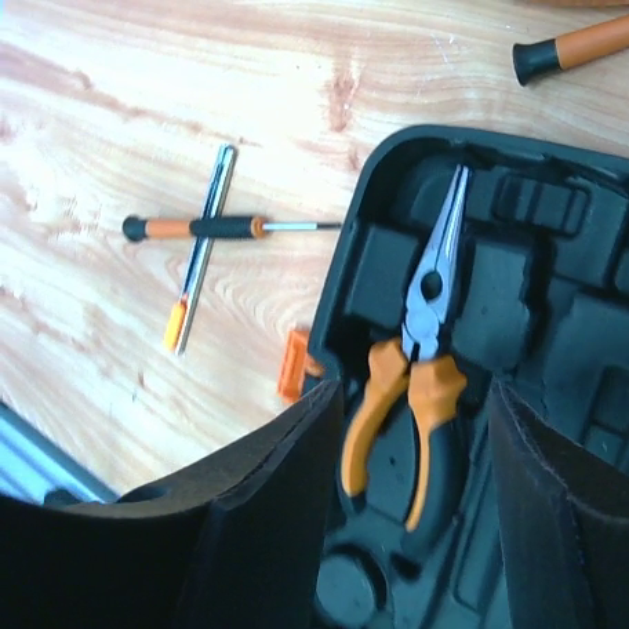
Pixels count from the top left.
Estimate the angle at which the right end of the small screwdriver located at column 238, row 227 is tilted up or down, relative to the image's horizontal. up by 1 degree
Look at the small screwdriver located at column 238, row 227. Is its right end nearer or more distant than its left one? nearer
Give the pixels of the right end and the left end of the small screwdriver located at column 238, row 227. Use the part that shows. column 341, row 225 and column 123, row 229
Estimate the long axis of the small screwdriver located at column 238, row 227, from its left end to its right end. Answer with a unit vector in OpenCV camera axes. x=0.85, y=0.04, z=-0.53
